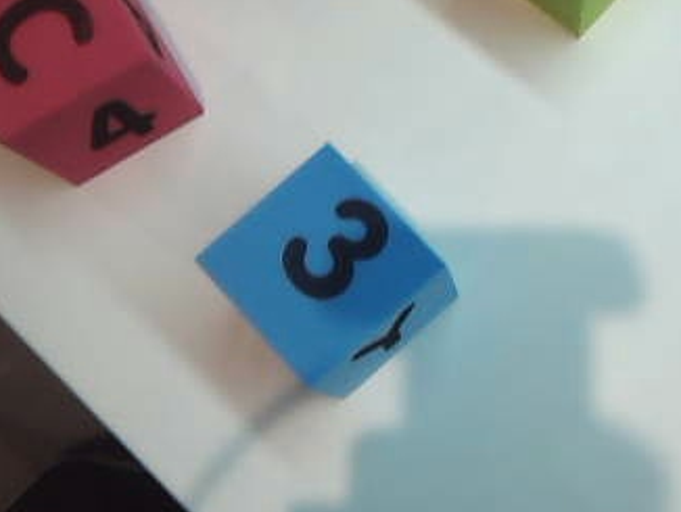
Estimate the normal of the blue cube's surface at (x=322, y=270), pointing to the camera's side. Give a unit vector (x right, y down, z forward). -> (-0.17, -0.20, -0.96)
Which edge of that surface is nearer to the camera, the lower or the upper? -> The lower edge.
